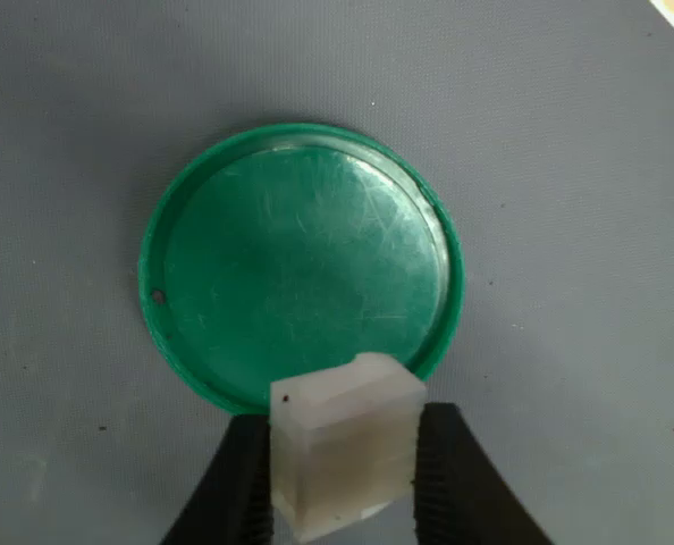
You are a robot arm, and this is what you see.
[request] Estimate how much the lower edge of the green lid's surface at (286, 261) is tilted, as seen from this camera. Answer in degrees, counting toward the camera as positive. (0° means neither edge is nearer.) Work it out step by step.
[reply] Normal (right, down, forward): [0.03, 0.33, -0.94]
Result: -18
